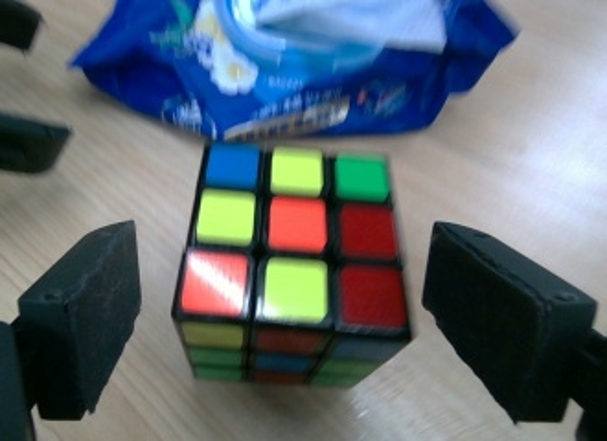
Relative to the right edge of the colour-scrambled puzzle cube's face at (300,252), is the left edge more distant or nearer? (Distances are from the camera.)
Nearer
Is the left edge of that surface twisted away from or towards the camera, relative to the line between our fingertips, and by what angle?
1 degree towards
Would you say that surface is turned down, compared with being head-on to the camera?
No
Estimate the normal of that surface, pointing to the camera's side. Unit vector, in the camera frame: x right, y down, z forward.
x=0.14, y=-0.55, z=-0.83
